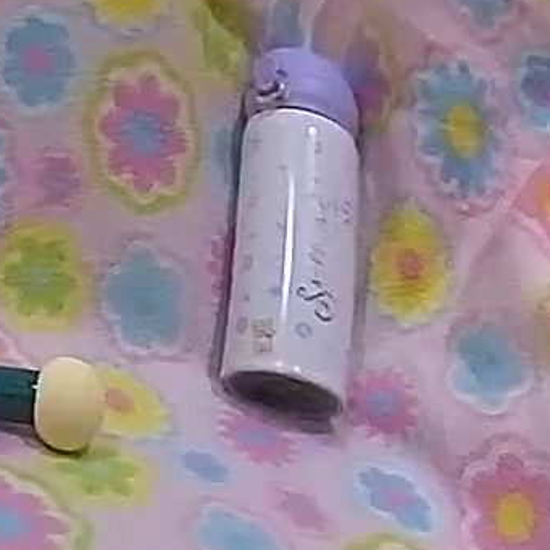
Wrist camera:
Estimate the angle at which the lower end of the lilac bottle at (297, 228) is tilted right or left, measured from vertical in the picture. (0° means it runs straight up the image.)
Left by 2°
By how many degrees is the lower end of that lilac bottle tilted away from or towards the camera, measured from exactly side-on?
Towards the camera by 28°
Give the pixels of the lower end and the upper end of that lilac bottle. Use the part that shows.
(286, 409) and (297, 48)
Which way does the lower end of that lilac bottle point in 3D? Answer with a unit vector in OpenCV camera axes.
[-0.11, 0.90, -0.43]
